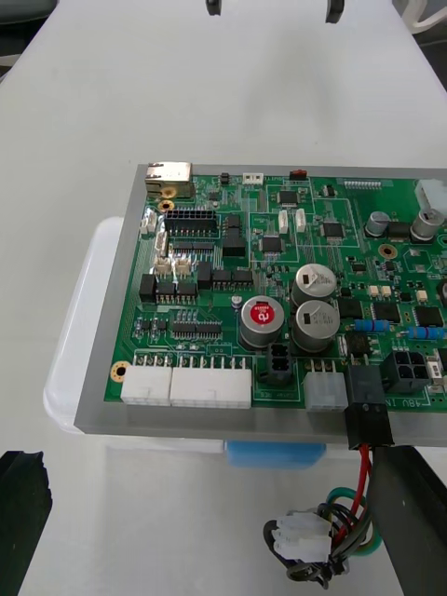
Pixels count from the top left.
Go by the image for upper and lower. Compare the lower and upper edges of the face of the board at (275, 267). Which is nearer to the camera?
lower
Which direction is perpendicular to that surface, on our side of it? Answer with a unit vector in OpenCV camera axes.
[-0.01, -0.56, -0.83]
